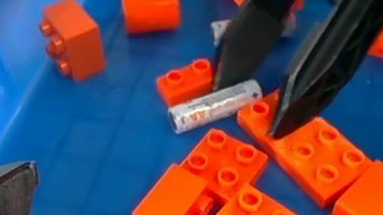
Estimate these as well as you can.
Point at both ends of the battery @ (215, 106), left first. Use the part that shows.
(171, 123) and (259, 88)
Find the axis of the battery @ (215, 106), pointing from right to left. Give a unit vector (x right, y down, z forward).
[-0.89, 0.35, -0.30]
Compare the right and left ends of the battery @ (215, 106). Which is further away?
the right end
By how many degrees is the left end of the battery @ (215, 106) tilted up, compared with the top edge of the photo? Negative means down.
-22
